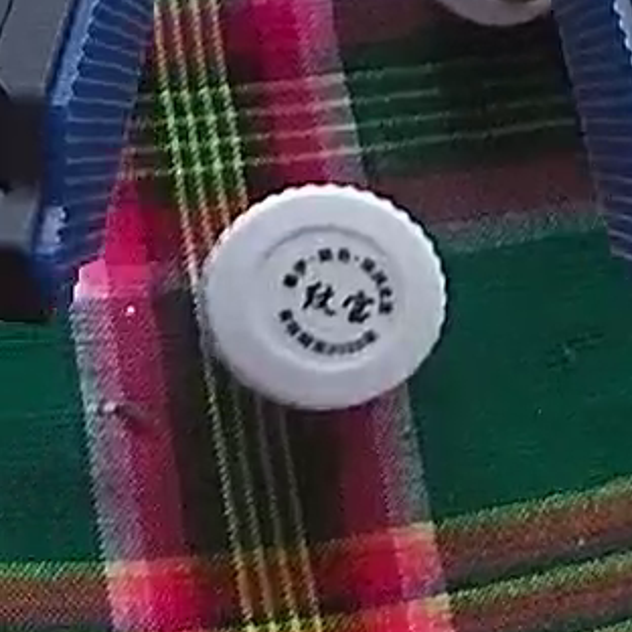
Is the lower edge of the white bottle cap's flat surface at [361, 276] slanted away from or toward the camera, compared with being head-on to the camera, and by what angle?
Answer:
5° toward the camera.
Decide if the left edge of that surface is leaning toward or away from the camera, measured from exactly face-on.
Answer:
Toward the camera.
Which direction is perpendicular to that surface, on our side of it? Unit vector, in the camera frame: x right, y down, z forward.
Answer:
x=0.13, y=-0.06, z=-0.99
